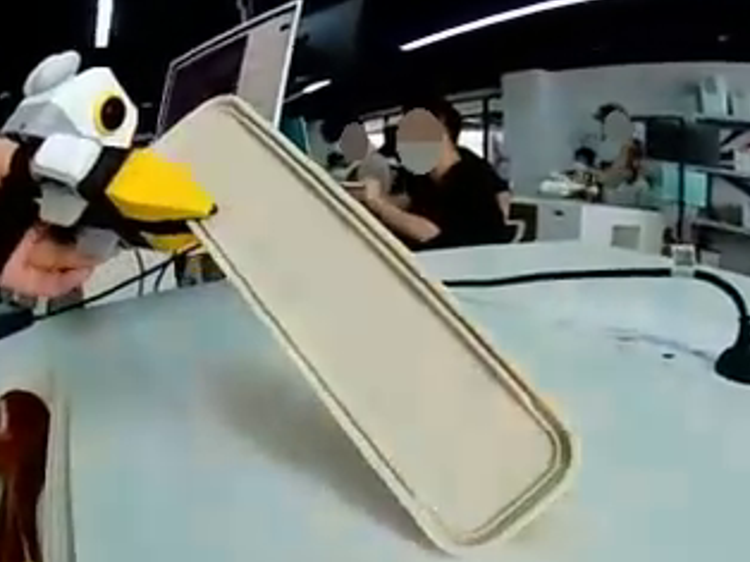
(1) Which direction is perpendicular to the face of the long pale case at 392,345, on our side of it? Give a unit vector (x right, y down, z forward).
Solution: (-0.14, -0.41, -0.90)
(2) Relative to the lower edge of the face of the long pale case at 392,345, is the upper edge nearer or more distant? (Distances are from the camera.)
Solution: More distant
